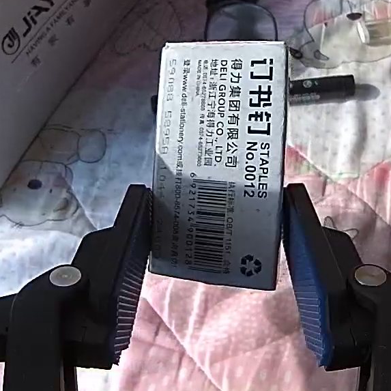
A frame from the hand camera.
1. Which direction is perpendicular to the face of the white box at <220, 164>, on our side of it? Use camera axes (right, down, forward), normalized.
x=-0.32, y=0.08, z=-0.94
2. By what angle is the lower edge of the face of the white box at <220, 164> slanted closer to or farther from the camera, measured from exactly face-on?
farther from the camera by 1°
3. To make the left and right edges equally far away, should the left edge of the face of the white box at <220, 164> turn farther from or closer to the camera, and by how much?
turn it closer to the camera by 16°
